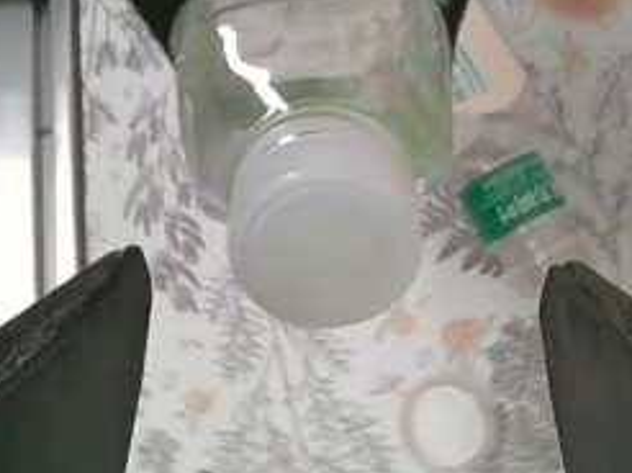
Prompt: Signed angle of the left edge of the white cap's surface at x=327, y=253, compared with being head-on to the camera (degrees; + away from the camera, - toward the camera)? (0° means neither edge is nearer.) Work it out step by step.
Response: Normal (right, down, forward): (0.02, 0.51, -0.86)
Result: -2

